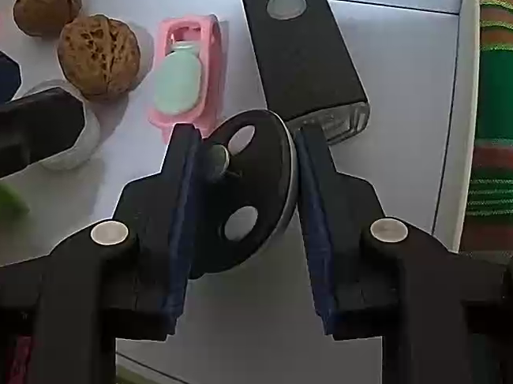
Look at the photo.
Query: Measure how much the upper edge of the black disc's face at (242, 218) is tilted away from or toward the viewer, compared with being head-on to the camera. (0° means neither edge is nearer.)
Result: away by 1 degree
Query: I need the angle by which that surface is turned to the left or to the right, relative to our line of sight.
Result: left by 29 degrees
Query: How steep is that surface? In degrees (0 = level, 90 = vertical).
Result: 25 degrees
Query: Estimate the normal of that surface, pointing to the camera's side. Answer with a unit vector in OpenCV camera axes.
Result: [-0.45, -0.07, -0.89]
